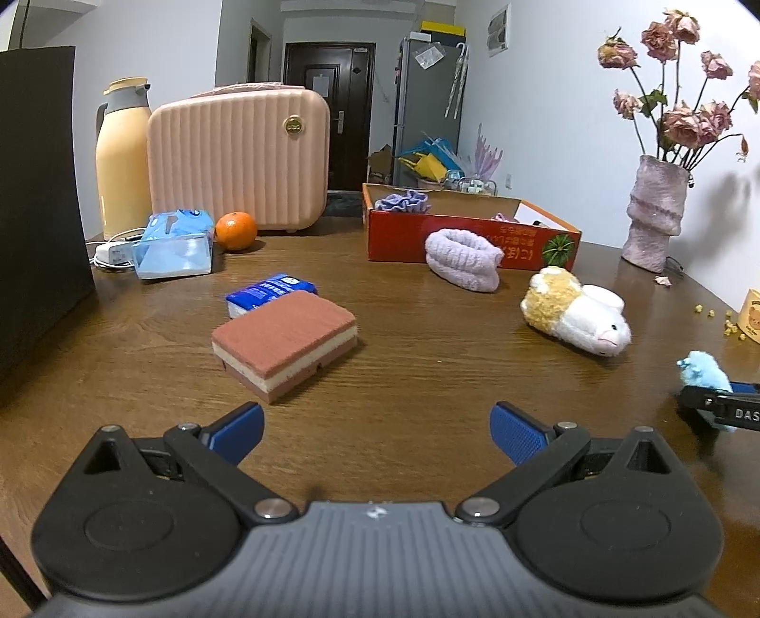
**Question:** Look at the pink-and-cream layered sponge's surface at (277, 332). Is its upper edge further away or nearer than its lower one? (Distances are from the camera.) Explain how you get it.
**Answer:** Normal (right, down, forward): (0.08, -0.87, -0.49)
Result: further away

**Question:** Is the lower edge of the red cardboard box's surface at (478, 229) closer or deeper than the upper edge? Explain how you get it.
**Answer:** Normal (right, down, forward): (0.08, 0.53, -0.84)
Result: deeper

